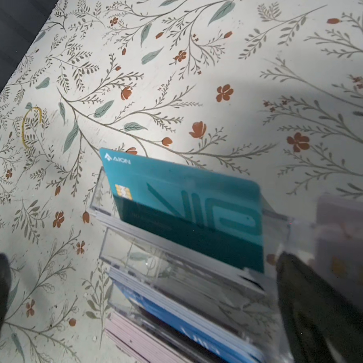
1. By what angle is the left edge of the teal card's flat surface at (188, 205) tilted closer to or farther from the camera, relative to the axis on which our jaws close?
33° farther from the camera
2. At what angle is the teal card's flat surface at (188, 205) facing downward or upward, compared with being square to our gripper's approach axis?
4° downward
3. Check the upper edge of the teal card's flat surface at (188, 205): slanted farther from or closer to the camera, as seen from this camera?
Closer to the camera
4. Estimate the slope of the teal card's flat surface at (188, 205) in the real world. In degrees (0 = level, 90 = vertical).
51°
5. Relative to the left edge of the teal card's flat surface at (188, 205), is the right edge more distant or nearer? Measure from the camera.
Nearer
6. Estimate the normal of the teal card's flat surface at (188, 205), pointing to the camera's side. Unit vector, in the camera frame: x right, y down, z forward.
x=-0.44, y=0.59, z=-0.68
